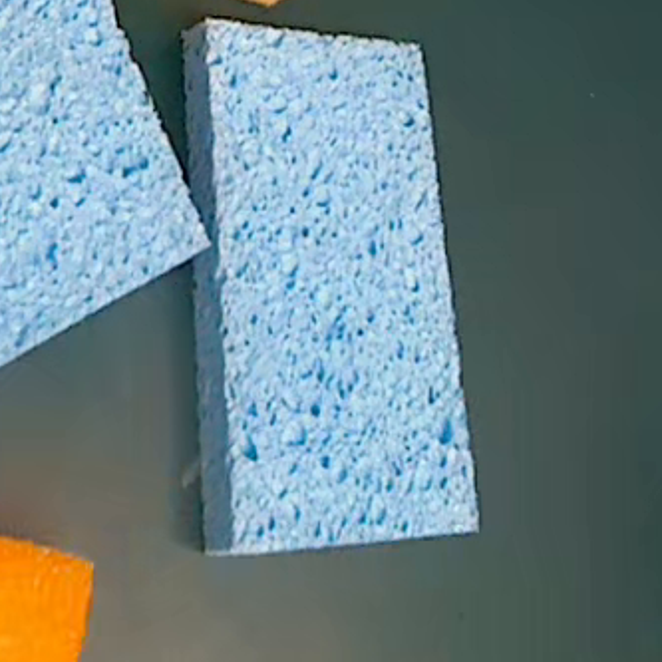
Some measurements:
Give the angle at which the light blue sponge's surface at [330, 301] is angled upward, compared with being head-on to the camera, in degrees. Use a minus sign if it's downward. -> 8
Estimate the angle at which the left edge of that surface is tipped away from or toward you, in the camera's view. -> 36° toward
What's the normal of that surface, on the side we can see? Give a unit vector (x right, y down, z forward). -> x=0.59, y=-0.09, z=-0.80
